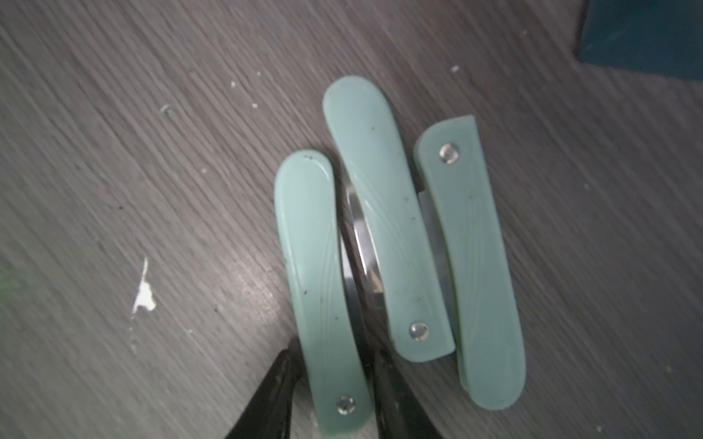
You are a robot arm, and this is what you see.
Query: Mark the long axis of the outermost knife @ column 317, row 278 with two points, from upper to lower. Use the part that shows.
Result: column 295, row 151 and column 343, row 434
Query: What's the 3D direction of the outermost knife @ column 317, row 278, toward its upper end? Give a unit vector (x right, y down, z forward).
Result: (-0.18, -0.98, 0.01)
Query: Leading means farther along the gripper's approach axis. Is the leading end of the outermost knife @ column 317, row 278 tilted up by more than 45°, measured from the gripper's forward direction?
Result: yep
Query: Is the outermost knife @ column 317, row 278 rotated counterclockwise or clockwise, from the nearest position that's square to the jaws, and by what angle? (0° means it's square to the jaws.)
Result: 12° counterclockwise
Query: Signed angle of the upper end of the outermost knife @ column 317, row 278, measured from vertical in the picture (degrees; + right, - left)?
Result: -9
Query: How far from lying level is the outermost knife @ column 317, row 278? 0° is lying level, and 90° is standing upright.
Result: 3°
